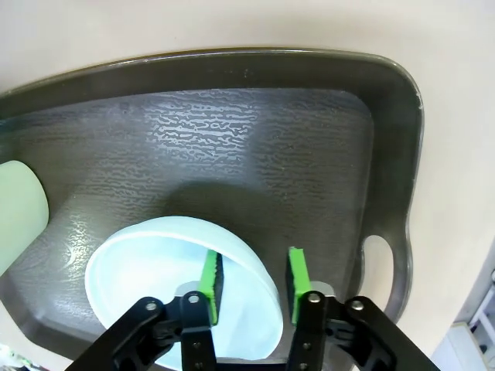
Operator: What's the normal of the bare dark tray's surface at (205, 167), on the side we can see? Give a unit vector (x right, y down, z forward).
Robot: x=-0.08, y=0.38, z=-0.92
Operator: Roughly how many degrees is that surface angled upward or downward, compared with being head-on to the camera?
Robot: Downward by 19 deg
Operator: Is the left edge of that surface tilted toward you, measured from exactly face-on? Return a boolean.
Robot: False
